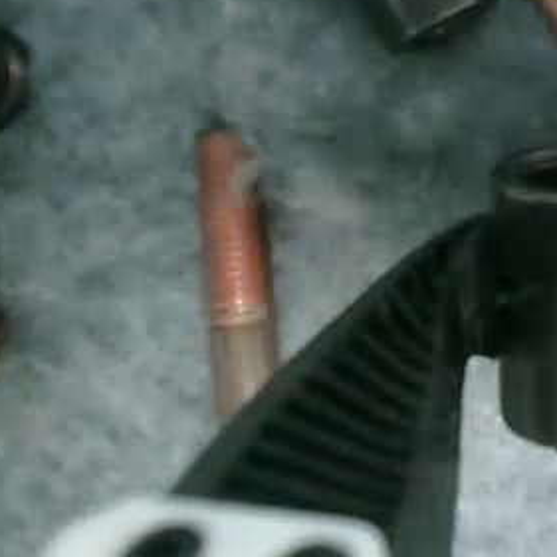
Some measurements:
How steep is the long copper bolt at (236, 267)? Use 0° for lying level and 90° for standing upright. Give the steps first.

Ends: lower (251, 414); upper (222, 127)
Axis, upper to lower (right, down, forward): [0.13, 0.98, 0.17]
Up: [-0.40, 0.24, -0.88]
Result: 2°

